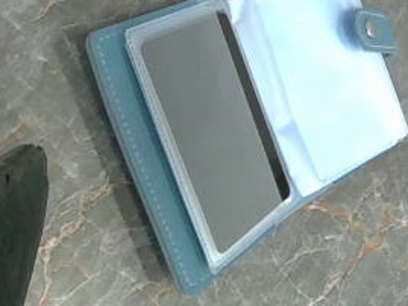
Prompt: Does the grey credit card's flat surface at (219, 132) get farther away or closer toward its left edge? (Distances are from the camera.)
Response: Closer.

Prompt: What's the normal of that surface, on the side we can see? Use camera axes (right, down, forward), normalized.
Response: (0.68, -0.12, -0.73)

